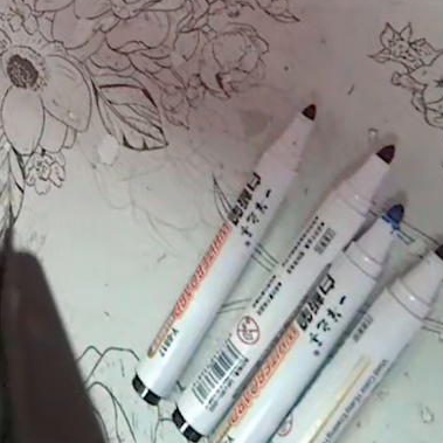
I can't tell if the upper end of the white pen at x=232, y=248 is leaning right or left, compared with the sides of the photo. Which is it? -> right
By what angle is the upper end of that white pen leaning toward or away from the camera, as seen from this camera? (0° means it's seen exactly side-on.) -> toward by 12 degrees
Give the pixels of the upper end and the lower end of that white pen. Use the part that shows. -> x=314, y=105 and x=143, y=399
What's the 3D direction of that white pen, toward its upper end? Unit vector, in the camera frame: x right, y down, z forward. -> (0.55, -0.81, -0.20)
